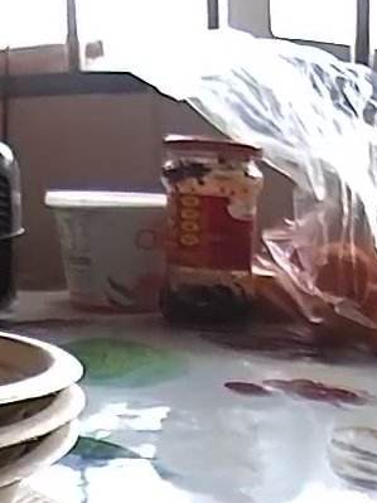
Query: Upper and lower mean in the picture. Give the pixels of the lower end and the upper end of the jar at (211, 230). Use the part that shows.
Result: (212, 325) and (208, 136)
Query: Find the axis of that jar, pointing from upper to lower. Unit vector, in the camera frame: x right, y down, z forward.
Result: x=0.00, y=0.99, z=0.10
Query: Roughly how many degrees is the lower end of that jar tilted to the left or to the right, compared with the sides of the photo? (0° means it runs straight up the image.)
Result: 1 degree right
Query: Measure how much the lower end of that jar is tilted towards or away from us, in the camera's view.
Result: 4 degrees away
